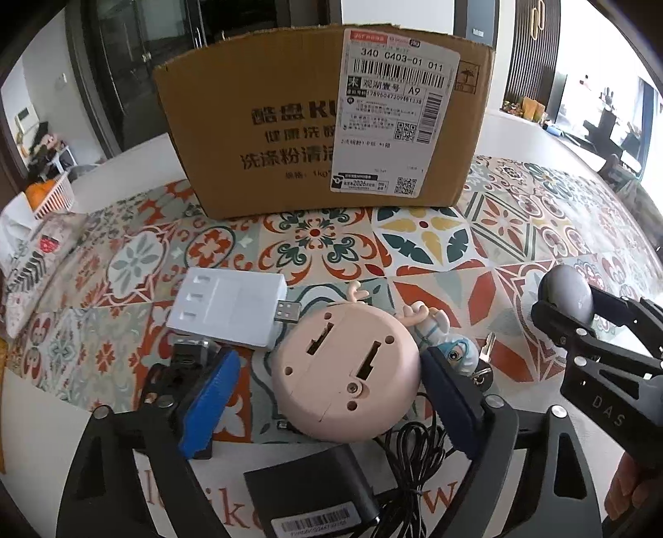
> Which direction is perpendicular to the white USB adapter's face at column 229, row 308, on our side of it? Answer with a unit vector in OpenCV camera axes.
(-0.05, -0.55, -0.83)
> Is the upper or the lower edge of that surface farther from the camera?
upper
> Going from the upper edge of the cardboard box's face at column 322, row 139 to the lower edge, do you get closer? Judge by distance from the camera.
no
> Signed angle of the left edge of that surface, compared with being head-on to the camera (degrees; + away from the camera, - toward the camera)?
-1
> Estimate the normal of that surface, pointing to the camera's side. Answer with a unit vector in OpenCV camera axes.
(0.05, 0.81, -0.58)
